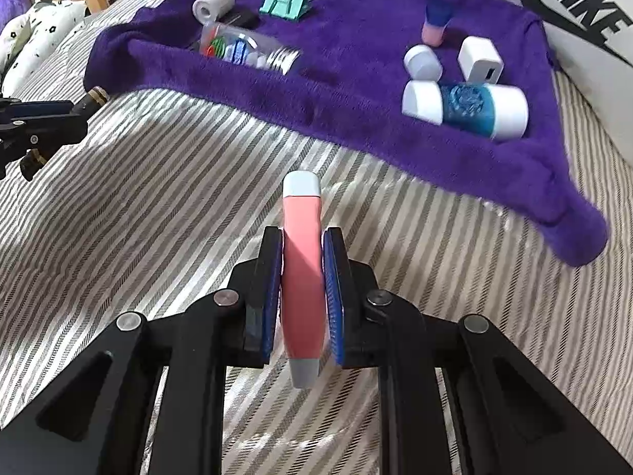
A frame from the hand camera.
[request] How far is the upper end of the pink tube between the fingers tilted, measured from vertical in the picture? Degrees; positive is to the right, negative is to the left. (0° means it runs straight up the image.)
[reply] -1
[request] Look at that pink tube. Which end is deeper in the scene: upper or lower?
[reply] the upper end
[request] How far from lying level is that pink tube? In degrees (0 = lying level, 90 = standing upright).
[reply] 4°
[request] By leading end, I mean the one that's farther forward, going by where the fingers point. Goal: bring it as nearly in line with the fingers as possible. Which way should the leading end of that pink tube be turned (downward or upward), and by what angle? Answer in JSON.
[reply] {"turn": "down", "degrees": 44}
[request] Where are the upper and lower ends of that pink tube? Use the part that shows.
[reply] [301, 171] and [303, 388]
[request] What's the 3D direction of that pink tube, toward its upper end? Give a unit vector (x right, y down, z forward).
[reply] (-0.03, -0.96, 0.28)
